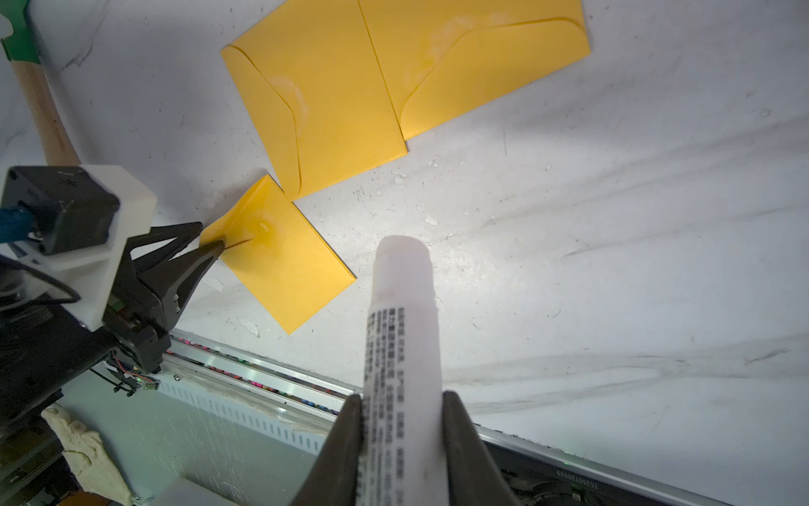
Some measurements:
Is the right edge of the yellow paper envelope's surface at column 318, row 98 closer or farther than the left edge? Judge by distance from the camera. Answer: closer
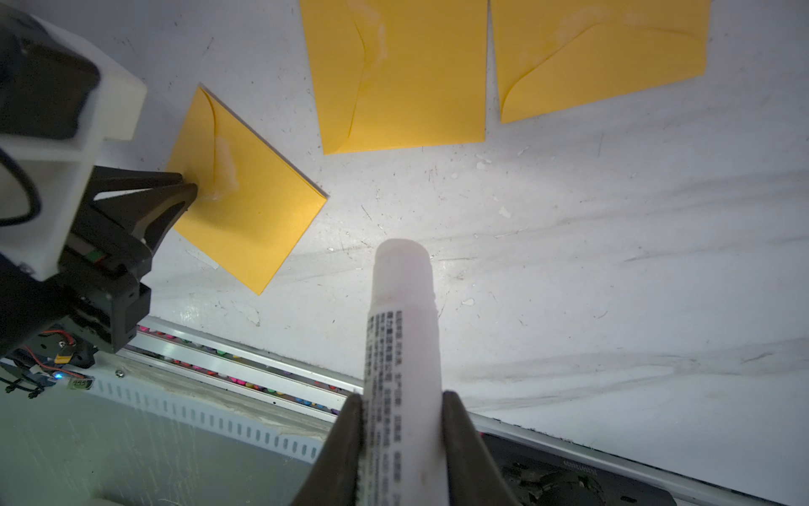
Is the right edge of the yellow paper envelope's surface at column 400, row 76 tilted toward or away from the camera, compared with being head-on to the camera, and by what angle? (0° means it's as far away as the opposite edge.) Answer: 6° toward the camera
